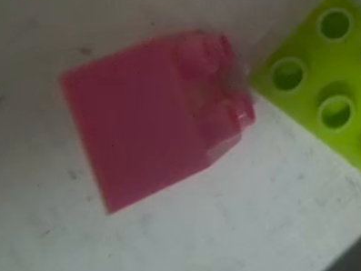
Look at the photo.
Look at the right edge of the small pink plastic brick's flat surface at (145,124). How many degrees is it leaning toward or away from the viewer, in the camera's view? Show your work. Normal (right, down, forward): x=-0.25, y=0.17, z=-0.95
Result: toward by 17 deg
